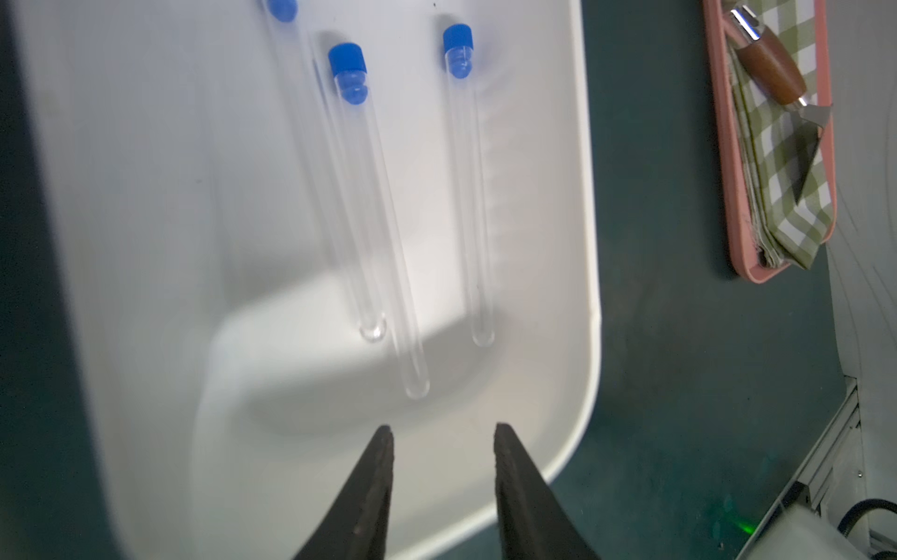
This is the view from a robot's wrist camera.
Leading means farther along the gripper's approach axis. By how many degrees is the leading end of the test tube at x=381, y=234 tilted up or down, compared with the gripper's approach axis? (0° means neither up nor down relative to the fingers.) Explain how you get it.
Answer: Ends: upper x=336, y=43; lower x=420, y=398
Axis, lower to upper (right, down, forward): (-0.21, -0.96, -0.18)
Fingers: (-0.01, -0.48, 0.88)
Result: Up by 72 deg.
